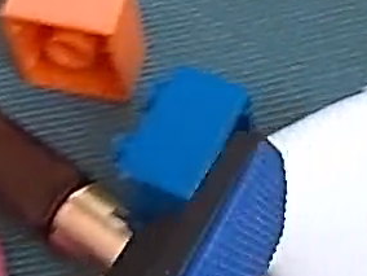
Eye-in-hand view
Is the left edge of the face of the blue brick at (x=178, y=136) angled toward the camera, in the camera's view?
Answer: no
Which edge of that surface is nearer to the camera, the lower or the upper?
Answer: lower
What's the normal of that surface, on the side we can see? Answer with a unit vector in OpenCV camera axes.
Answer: [-0.12, -0.49, -0.86]
